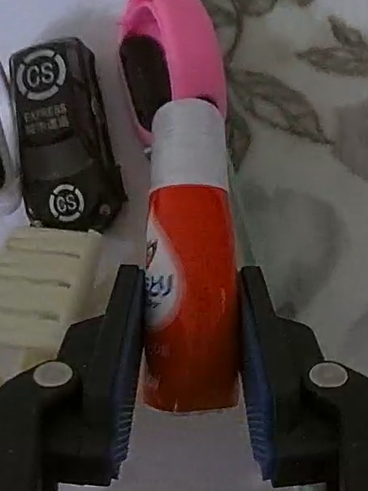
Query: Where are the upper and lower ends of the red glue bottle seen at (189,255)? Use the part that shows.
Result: (189,98) and (189,411)
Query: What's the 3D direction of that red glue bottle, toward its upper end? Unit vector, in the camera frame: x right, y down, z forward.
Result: (0.01, -0.96, 0.29)
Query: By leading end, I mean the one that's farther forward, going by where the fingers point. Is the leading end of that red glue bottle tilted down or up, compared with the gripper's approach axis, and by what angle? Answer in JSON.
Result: {"direction": "up", "degrees": 47}
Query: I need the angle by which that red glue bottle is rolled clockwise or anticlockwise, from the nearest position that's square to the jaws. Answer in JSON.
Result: {"direction": "none", "degrees": 0}
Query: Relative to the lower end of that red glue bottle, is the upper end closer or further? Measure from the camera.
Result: Further
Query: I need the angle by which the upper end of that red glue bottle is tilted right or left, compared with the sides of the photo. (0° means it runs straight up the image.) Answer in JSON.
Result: {"direction": "none", "degrees": 0}
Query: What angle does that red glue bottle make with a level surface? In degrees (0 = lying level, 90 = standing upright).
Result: 8°
